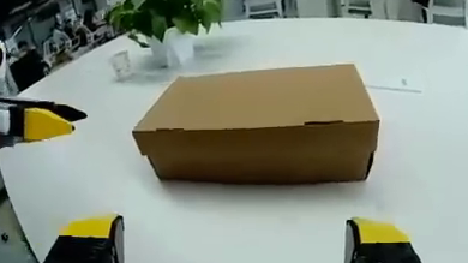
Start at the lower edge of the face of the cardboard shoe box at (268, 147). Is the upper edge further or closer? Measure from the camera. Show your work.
Normal (right, down, forward): (-0.22, 0.60, -0.77)
Result: Closer.
